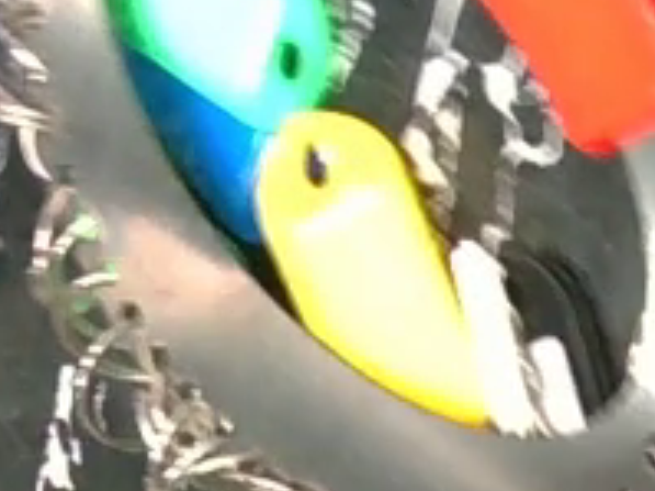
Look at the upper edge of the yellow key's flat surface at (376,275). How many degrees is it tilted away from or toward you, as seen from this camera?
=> 4° toward.
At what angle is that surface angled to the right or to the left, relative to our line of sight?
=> 37° left.
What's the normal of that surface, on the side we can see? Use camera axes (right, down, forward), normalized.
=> (-0.63, 0.04, -0.78)
